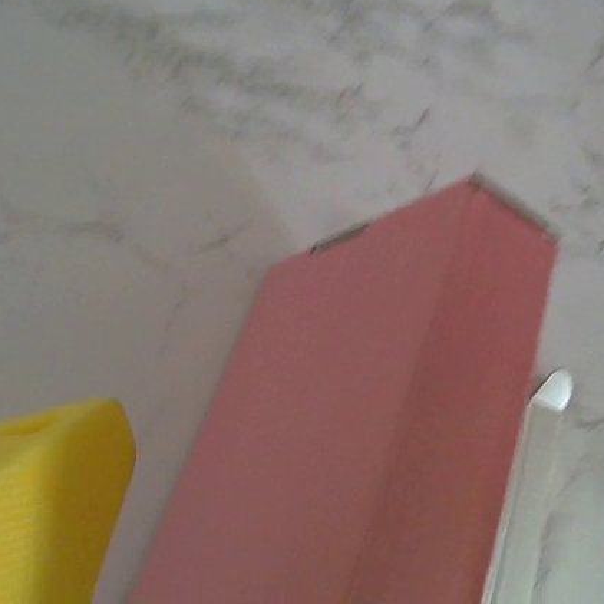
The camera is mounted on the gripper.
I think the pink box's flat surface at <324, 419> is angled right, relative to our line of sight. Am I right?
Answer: Nope
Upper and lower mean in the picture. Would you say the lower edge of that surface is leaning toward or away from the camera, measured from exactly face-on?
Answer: Toward the camera
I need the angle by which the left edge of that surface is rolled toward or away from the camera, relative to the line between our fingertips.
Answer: Away from the camera by 50°
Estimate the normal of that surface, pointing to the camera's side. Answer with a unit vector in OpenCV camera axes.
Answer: x=-0.85, y=-0.40, z=-0.34
